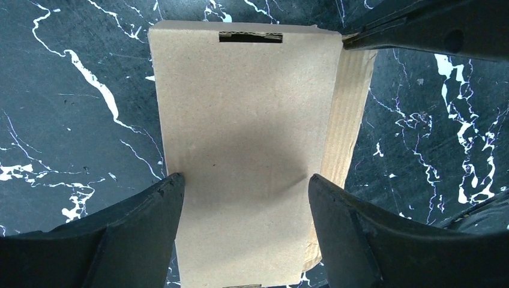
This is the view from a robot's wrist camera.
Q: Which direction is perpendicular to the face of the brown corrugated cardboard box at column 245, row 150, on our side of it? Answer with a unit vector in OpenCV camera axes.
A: [0.14, 0.43, -0.89]
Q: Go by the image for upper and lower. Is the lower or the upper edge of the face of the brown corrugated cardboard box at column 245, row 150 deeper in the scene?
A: the lower edge
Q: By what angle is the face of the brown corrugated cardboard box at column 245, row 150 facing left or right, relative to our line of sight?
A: right by 7 deg
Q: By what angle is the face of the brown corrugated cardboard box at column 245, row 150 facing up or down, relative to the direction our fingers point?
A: up by 24 deg
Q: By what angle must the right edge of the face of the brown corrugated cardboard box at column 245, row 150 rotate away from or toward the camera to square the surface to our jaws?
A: turn it toward the camera by 7 deg
